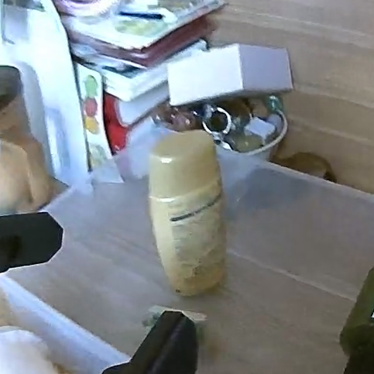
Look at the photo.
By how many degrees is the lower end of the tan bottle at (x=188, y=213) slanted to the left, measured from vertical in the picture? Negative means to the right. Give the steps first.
Ends: lower (x=201, y=295); upper (x=178, y=130)
Result: -8
